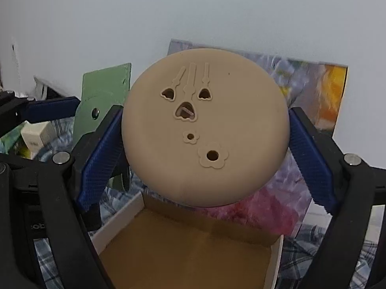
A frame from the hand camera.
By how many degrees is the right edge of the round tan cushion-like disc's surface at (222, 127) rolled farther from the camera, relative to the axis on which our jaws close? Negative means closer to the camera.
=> 0
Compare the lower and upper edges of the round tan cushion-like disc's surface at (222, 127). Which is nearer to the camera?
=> lower
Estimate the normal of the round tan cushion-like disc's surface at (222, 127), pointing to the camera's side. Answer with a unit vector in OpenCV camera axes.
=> (-0.02, -0.29, -0.96)
